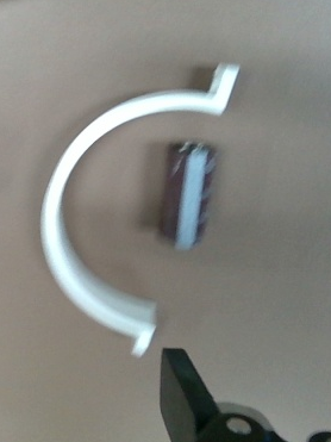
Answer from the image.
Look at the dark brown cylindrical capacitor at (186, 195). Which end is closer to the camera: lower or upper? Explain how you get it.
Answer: Ends: upper (192, 142); lower (179, 248)
Axis, lower to upper (right, down, forward): [0.10, -0.92, -0.39]
Result: The upper end
